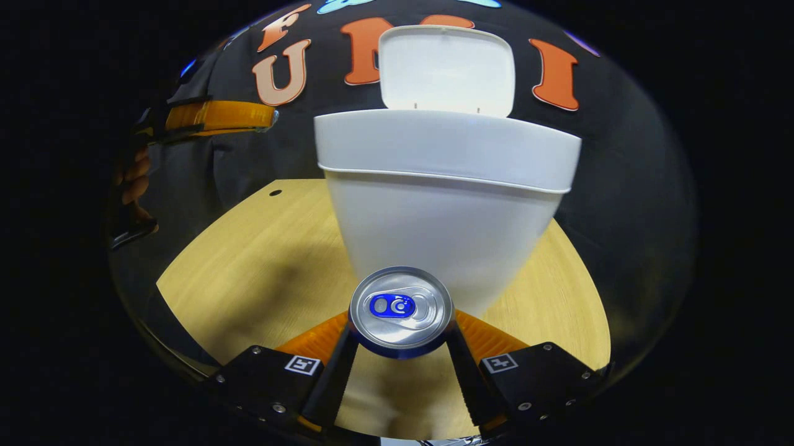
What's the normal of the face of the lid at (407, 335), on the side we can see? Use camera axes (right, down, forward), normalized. x=0.01, y=-0.63, z=-0.78
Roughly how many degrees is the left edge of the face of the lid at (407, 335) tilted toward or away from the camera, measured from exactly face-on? 4° toward the camera.
